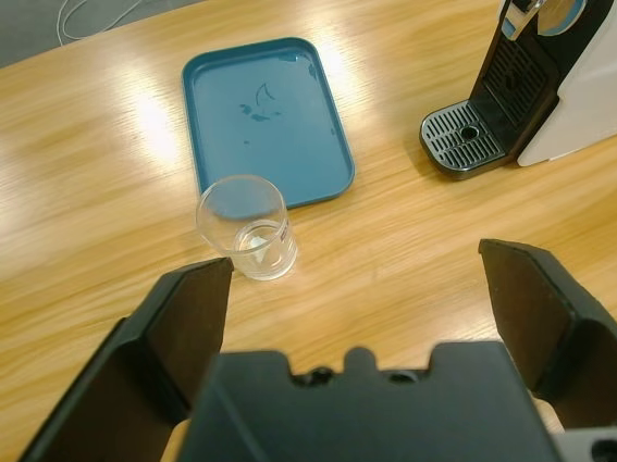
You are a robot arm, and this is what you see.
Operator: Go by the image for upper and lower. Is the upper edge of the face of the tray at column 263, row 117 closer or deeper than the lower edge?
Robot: Deeper.
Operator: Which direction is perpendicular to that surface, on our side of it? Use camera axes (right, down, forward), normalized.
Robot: (-0.11, -0.43, -0.90)
